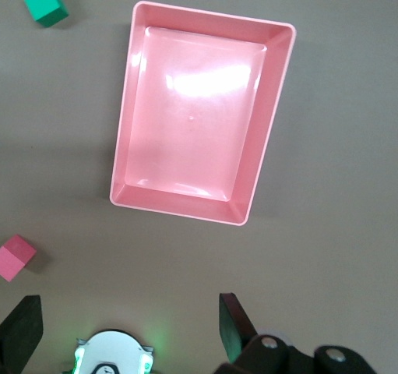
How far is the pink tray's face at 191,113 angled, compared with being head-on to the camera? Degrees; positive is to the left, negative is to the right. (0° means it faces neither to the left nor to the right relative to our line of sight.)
-3
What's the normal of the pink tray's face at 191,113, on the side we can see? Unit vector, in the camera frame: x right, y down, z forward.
[0.07, 0.29, -0.96]
